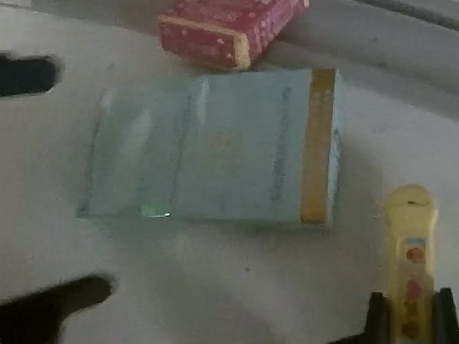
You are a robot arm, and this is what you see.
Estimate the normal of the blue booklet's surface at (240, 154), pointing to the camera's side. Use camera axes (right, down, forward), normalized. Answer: x=-0.40, y=-0.28, z=-0.87
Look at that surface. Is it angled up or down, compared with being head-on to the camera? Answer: up
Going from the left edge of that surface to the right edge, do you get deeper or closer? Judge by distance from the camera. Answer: closer
